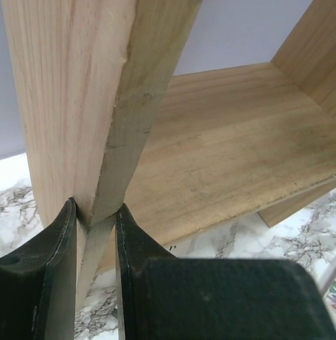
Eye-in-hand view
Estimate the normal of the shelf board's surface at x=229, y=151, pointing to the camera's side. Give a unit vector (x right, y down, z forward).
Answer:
x=0.28, y=-0.59, z=-0.76
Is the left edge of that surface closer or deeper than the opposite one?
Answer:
closer
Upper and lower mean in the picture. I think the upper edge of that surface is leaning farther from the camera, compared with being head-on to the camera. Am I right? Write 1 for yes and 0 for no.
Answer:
1
